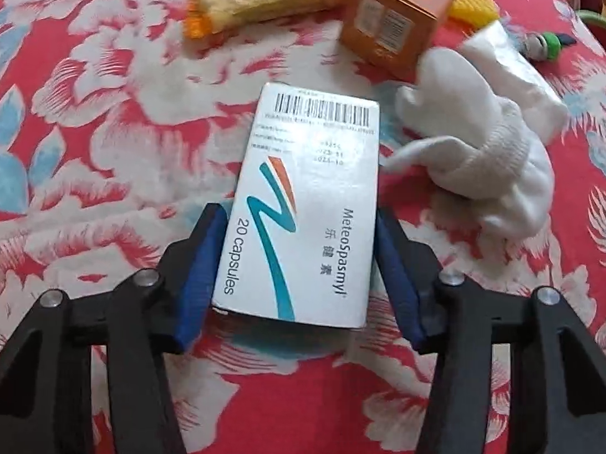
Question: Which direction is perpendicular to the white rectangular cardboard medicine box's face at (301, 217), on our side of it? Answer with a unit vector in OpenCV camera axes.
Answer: x=0.06, y=-0.27, z=-0.96

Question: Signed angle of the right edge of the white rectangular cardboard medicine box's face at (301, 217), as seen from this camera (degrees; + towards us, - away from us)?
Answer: -3

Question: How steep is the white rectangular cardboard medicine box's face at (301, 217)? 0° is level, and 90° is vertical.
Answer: 3 degrees

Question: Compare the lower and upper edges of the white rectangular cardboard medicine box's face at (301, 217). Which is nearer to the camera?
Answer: Lower

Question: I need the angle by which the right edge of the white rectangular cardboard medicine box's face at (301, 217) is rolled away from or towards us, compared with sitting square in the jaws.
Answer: Away by 2 degrees

